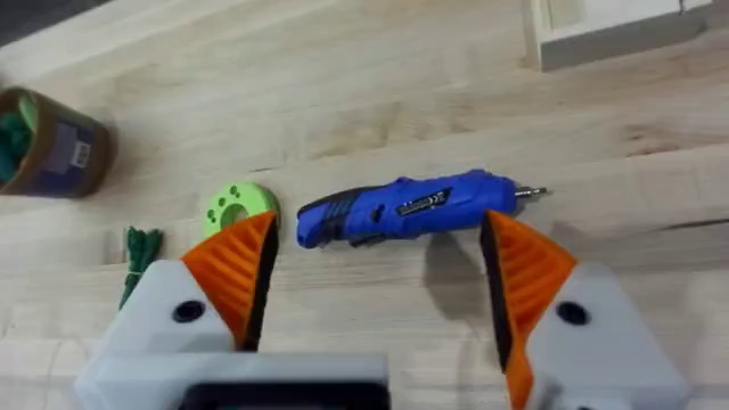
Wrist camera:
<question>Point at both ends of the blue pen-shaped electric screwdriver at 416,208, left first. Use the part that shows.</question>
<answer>295,226 and 546,188</answer>
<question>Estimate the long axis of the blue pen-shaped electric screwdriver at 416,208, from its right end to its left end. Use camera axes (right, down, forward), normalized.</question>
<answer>[-0.90, 0.15, 0.40]</answer>
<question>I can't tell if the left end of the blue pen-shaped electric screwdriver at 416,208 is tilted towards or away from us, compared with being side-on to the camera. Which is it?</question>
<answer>Away from us.</answer>
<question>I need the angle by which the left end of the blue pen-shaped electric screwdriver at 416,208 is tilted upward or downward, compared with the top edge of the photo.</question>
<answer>8 deg downward.</answer>
